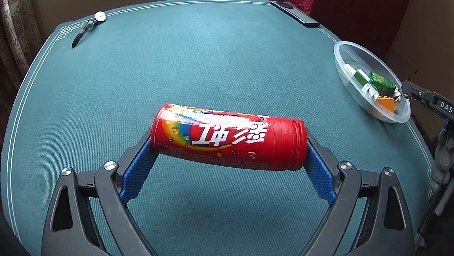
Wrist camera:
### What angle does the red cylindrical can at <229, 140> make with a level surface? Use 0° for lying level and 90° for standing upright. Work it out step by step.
Ends: left <152, 125>; right <306, 146>
Axis, right to left (right, down, forward): (-0.99, -0.14, 0.04)
Up: (0.14, -0.49, -0.86)
Result: 6 deg

